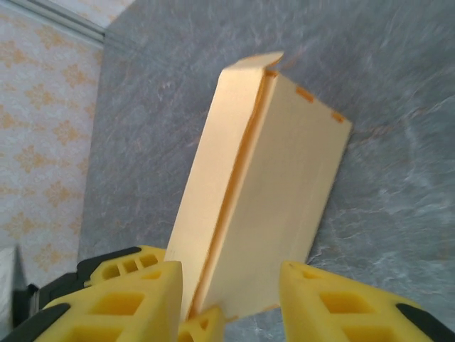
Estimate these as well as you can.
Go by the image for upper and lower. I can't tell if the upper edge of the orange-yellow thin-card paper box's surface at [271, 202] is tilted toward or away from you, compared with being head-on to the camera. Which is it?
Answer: Toward.
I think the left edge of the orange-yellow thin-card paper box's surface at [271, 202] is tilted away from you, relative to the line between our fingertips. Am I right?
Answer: No.
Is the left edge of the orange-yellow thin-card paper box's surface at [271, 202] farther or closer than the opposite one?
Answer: Closer.
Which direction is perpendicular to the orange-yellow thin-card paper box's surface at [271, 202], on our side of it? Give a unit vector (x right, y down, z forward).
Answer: (0.66, 0.26, -0.71)
